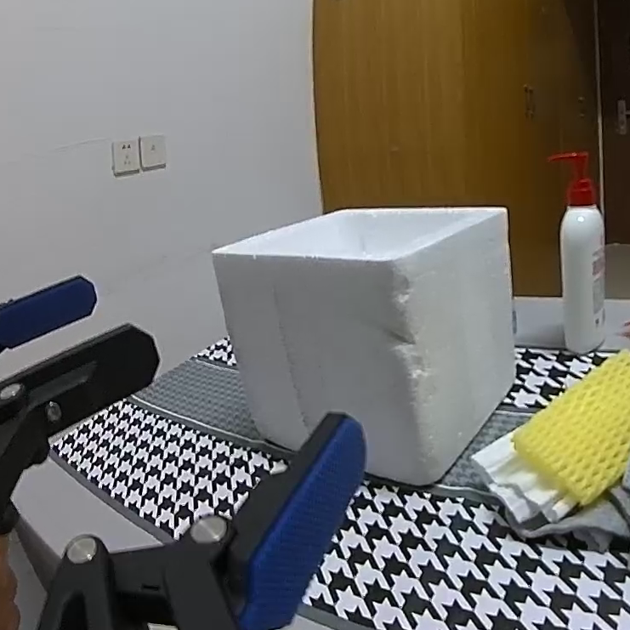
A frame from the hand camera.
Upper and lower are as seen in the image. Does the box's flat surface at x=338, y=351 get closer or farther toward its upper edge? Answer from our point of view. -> closer
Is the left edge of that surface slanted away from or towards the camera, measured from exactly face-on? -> away
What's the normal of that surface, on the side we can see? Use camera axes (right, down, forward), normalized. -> [-0.64, 0.34, -0.69]
